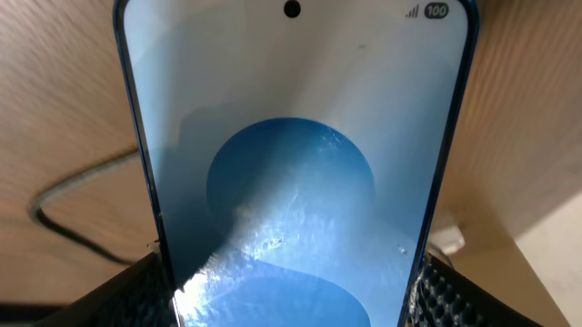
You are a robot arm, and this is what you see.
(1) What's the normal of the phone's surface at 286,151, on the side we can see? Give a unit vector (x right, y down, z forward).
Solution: [-0.04, 0.40, -0.91]
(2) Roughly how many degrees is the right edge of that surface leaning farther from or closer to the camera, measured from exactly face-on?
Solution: Closer by 3 deg
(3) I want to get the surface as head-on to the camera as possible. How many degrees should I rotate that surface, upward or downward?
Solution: Turn it up by 21 deg
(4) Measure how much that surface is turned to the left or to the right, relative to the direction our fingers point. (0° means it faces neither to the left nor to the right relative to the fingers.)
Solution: Left by 2 deg
